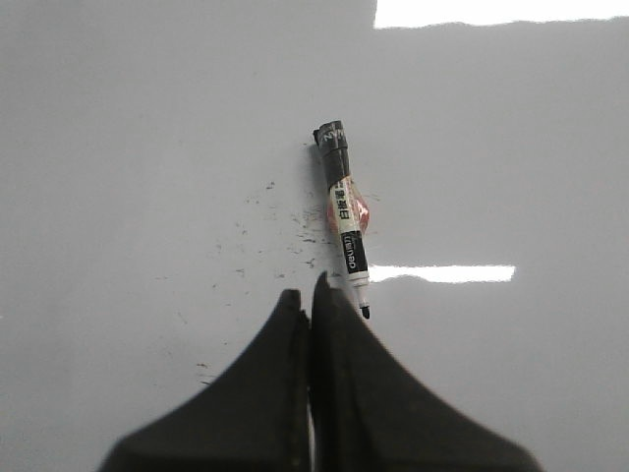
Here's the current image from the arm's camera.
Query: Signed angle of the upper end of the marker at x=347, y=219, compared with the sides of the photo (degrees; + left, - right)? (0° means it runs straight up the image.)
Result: 11
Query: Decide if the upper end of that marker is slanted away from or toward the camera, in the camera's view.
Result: away from the camera
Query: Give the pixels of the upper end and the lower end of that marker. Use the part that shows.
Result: x=329, y=122 and x=366, y=318
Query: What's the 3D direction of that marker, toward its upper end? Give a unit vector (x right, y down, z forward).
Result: x=-0.17, y=-0.98, z=0.13
